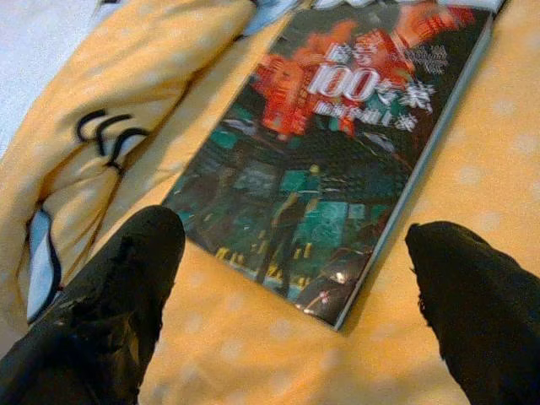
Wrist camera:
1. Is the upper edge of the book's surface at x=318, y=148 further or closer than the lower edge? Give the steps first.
Normal (right, down, forward): [-0.42, -0.42, -0.80]
Result: further
